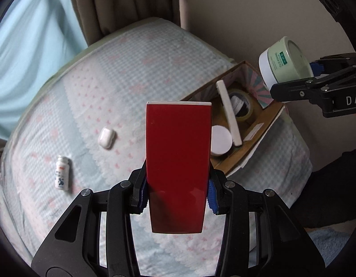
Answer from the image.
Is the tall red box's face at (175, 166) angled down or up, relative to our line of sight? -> Down
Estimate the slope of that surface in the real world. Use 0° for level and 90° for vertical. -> 21 deg
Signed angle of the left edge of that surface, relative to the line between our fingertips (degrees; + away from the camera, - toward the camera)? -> 0
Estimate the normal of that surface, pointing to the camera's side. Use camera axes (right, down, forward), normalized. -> x=0.01, y=0.13, z=-0.99
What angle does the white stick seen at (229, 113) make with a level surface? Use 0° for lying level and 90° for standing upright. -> 16 deg
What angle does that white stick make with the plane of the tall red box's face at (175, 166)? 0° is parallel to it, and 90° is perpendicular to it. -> 4 deg
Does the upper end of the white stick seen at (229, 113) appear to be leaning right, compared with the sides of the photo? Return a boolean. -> False
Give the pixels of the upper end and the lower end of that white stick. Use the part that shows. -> (219, 80) and (238, 146)
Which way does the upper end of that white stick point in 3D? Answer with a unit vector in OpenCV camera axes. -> x=-0.27, y=-0.96, z=-0.06
